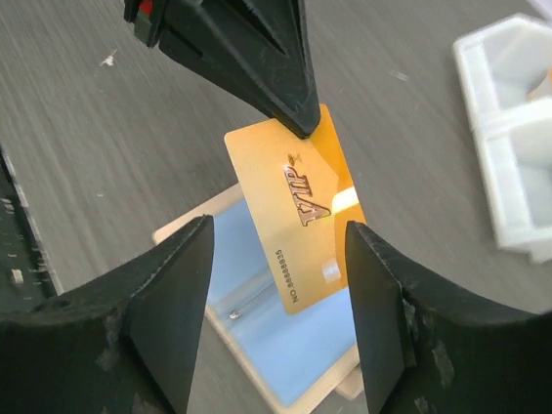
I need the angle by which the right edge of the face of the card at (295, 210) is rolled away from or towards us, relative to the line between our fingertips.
Away from us by 21°
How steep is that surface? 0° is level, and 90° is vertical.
22°
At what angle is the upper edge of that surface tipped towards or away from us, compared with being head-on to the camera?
Away from us by 2°
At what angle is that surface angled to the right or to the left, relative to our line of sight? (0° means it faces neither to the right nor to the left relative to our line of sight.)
To the right by 22°
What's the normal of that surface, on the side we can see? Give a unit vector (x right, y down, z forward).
[0.34, -0.04, -0.94]
